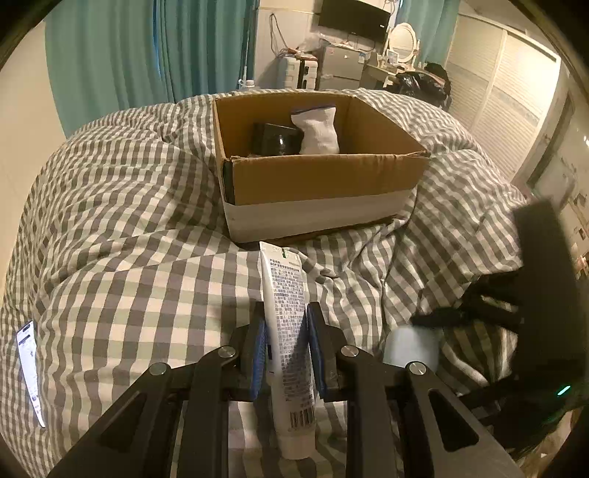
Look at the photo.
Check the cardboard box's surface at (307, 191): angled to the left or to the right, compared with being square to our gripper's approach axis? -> right
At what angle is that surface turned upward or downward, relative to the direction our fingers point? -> down by 38 degrees
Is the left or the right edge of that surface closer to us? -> left
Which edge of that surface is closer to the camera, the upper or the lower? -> upper
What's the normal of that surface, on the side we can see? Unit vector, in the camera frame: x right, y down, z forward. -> [0.31, 0.74, -0.60]
